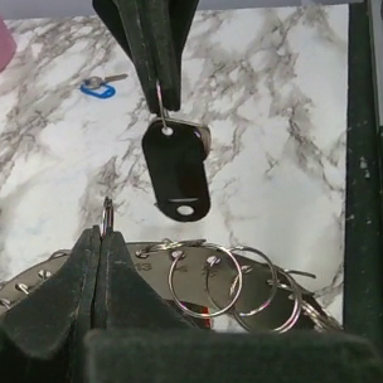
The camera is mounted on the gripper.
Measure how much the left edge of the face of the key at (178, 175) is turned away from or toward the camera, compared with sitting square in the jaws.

away from the camera by 10°

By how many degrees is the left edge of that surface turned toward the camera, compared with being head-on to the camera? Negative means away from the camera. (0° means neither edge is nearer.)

-7

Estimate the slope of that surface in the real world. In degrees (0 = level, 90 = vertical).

86°

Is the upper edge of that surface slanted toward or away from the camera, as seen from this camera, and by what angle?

toward the camera by 41°

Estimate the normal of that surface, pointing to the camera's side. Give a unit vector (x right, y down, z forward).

x=-0.07, y=0.67, z=-0.74

